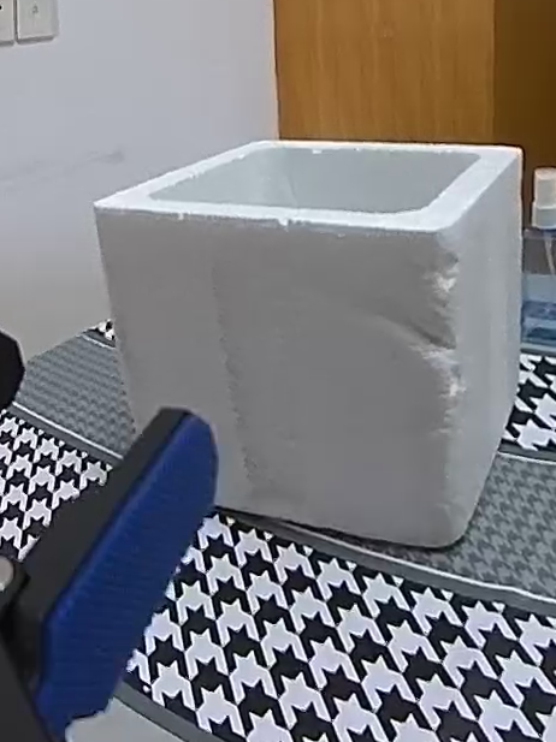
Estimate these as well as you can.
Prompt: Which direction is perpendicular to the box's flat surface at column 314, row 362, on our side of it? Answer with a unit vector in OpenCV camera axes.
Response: x=-0.43, y=0.45, z=-0.78

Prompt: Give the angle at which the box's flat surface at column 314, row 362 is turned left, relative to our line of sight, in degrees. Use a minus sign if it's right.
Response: 26

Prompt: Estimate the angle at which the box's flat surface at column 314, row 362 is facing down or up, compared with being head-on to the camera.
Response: 29° down

